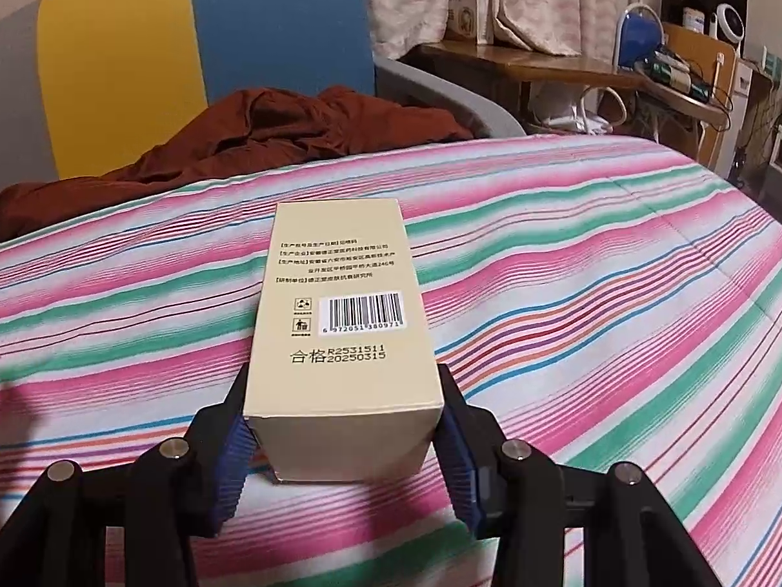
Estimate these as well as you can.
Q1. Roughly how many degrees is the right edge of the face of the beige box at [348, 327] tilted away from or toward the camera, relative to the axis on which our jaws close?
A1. 3 deg toward the camera.

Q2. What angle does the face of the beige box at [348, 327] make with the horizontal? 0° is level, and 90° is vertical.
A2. 3 deg.

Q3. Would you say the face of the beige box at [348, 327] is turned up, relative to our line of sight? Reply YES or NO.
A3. YES

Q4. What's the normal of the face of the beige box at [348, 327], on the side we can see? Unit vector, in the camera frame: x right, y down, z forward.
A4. (0.03, -0.70, -0.71)

